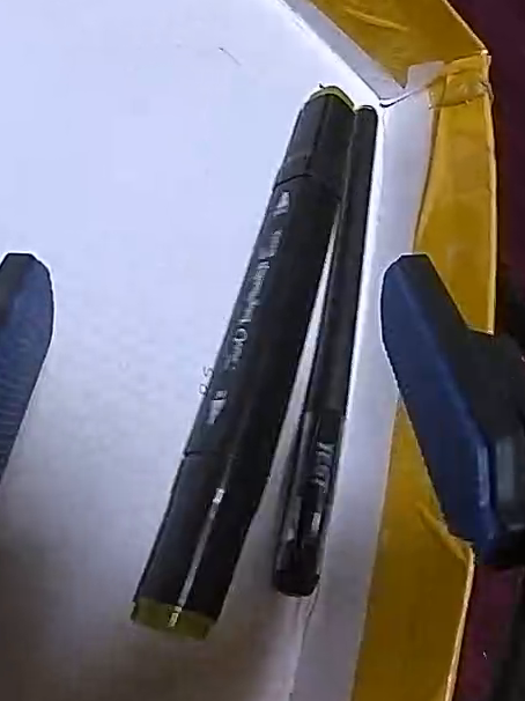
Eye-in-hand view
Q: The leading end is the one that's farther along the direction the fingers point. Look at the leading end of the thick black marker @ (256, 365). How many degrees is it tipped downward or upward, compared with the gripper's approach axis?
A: Up by 28 deg
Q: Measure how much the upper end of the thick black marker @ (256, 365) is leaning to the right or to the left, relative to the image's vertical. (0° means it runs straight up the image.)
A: Right by 17 deg
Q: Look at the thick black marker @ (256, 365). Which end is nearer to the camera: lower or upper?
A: Lower
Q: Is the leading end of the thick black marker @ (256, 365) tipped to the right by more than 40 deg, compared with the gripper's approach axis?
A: No
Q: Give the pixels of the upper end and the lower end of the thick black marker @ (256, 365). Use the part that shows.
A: (334, 91) and (167, 632)
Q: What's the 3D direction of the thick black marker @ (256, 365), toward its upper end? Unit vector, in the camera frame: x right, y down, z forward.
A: [0.25, -0.86, 0.44]
